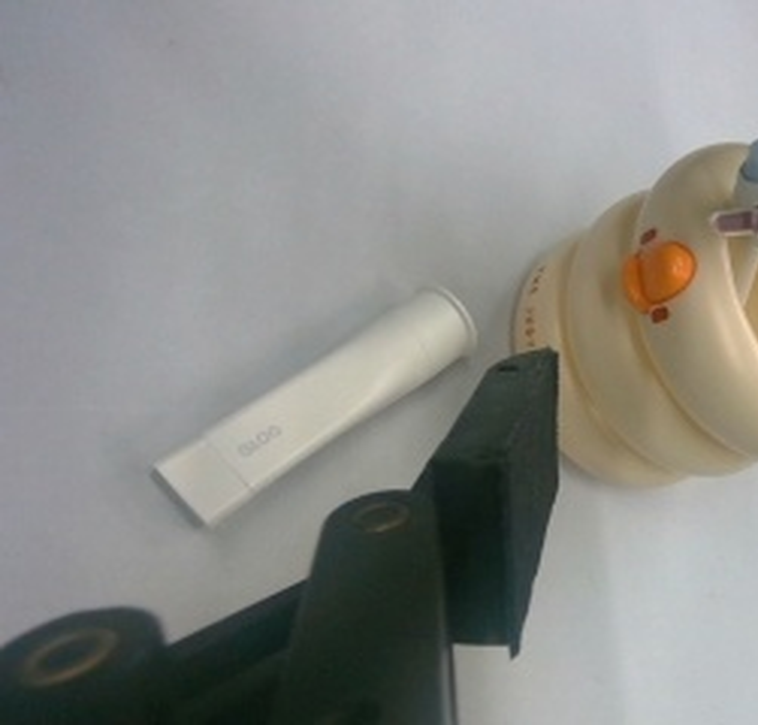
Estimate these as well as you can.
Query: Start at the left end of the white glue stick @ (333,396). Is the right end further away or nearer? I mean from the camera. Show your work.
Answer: Ends: right (466,311); left (175,498)
Axis, left to right (right, down, forward): [0.76, -0.51, 0.40]
Result: further away
